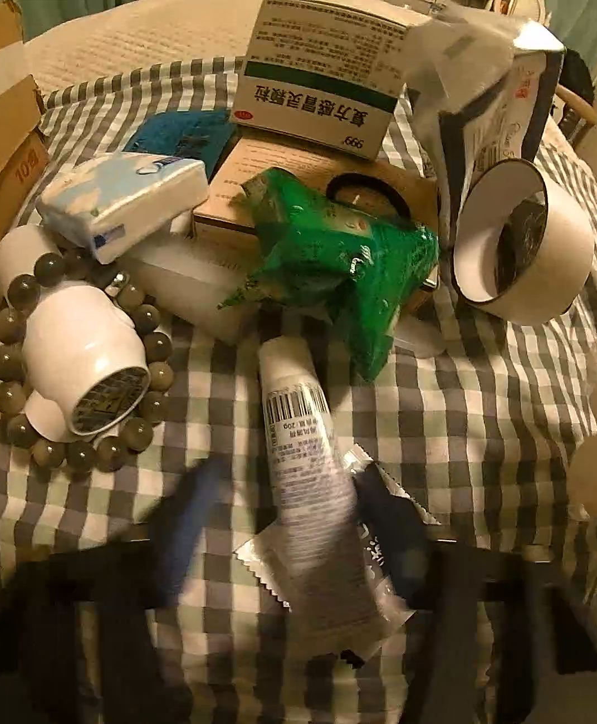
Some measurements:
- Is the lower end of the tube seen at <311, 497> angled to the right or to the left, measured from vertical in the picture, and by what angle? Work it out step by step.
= Ends: lower <342, 655>; upper <279, 337>
Result: 11 deg right
